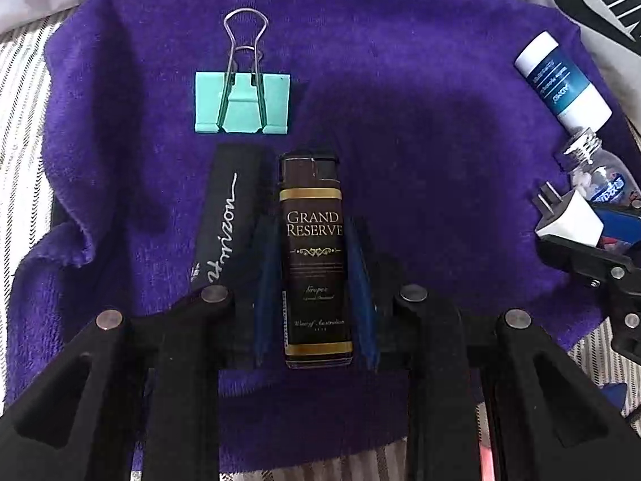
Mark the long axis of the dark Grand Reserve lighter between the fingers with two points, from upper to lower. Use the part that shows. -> (310, 151) and (318, 367)
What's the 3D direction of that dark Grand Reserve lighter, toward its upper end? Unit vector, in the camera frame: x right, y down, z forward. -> x=-0.04, y=-0.98, z=0.20
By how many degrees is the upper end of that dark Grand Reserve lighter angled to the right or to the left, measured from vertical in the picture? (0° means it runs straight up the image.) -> 2° left
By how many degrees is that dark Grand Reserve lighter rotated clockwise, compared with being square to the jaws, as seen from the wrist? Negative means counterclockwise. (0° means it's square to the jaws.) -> -3
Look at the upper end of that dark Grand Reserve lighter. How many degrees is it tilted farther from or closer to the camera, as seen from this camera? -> 9° farther
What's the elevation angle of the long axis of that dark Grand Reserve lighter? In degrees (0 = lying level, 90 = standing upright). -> 1°
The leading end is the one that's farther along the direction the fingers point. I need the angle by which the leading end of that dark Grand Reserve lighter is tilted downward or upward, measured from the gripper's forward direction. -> 46° up
